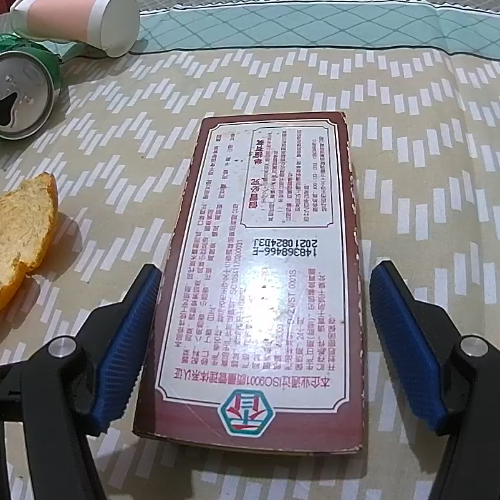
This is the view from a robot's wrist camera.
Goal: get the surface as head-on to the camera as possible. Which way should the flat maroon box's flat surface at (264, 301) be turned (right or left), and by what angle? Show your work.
Normal (right, down, forward): [-0.16, -0.51, -0.84]
Result: Turn it right by 8°
